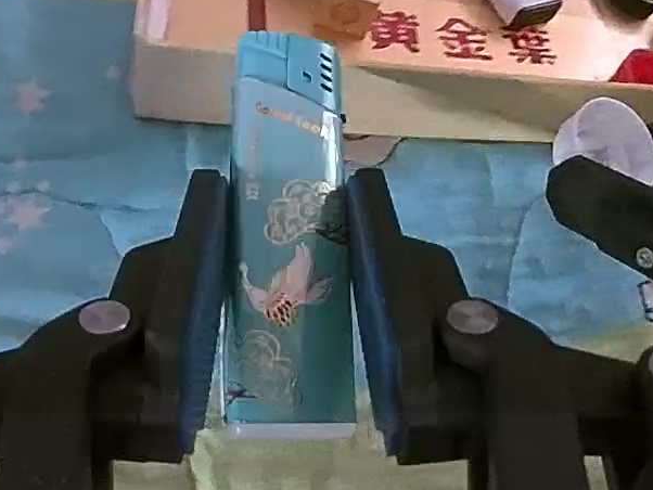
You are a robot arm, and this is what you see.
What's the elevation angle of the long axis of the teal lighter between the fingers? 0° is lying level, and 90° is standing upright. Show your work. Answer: Ends: upper x=288, y=32; lower x=286, y=437
Axis, lower to upper (right, down, forward): [-0.02, -0.96, 0.28]
Up: [0.24, -0.42, -0.87]
Result: 9 deg
